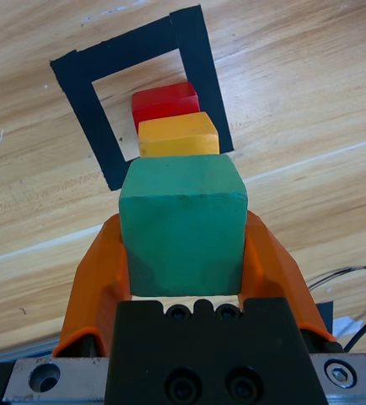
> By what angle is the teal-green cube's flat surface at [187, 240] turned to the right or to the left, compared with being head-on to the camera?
3° right.
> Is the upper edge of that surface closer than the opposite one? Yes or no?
Yes.
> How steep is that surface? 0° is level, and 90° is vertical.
8°.
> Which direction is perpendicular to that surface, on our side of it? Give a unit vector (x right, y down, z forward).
[0.04, 0.41, -0.91]
